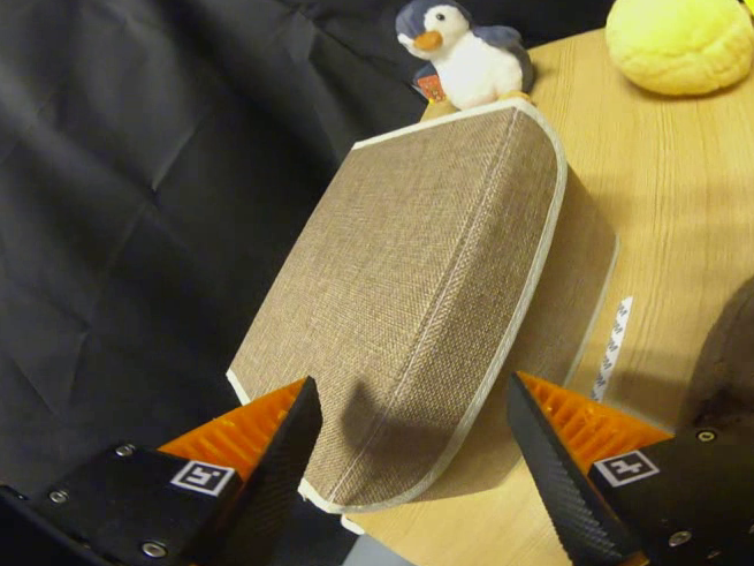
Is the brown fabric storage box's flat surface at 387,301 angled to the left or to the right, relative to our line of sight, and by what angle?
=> 50 deg left
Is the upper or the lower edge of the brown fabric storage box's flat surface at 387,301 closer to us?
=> Lower
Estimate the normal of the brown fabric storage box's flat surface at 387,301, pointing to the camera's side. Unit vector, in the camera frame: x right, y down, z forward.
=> [-0.74, -0.37, -0.56]
